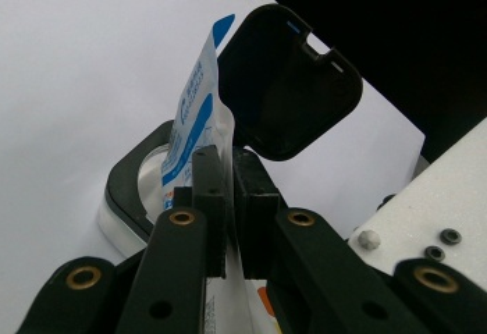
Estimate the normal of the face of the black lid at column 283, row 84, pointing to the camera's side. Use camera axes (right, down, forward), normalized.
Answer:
(-0.36, 0.50, -0.79)
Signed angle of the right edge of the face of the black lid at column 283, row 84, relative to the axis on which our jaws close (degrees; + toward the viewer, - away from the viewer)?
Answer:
29
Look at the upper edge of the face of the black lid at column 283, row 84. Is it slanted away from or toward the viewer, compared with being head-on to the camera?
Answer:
Toward the viewer.
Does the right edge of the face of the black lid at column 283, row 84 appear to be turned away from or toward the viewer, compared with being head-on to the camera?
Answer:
Toward the viewer.
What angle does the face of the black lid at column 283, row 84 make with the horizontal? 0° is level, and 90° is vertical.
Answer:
76°.
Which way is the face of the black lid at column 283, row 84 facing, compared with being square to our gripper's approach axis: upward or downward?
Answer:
Downward.
